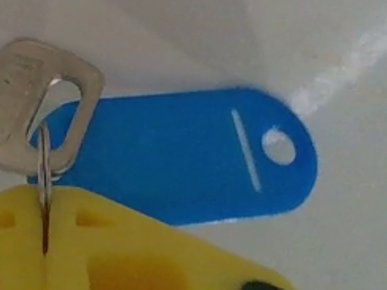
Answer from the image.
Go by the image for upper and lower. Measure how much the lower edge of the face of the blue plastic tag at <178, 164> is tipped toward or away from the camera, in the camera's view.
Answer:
16° toward.
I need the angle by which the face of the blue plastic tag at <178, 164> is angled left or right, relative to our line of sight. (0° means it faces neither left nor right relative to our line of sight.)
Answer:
12° right.
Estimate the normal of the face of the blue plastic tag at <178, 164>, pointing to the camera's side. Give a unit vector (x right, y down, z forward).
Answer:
[0.21, -0.29, -0.93]
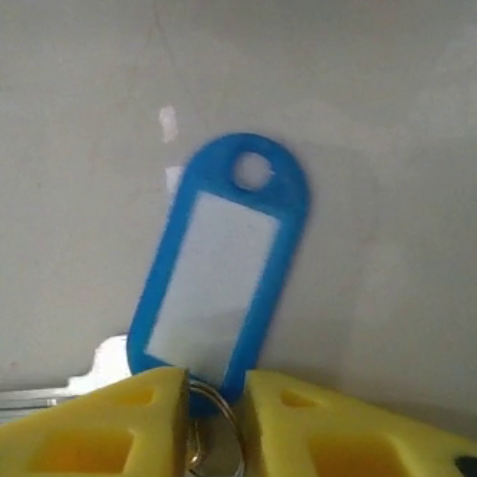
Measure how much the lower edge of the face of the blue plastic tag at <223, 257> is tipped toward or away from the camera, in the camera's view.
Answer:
5° away.
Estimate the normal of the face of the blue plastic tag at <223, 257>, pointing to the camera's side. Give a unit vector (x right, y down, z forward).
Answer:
[-0.34, 0.06, -0.94]
